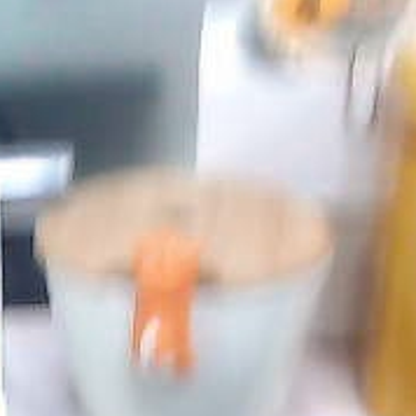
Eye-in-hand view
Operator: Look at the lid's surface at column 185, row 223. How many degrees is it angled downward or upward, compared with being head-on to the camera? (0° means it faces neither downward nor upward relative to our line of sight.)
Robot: Up by 61 degrees
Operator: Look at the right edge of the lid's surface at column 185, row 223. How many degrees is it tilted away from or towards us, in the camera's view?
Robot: Away by 5 degrees
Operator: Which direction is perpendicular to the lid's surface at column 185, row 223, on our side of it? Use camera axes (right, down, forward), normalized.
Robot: x=0.05, y=-0.88, z=-0.47
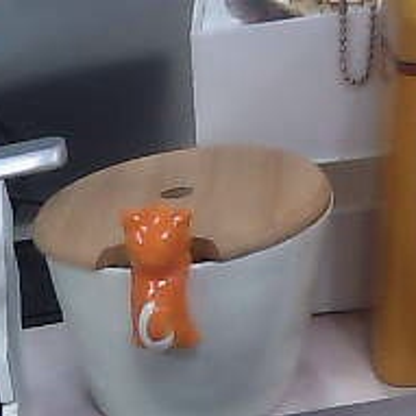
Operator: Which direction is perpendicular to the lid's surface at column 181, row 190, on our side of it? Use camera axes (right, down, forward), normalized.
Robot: x=-0.06, y=-0.89, z=-0.45
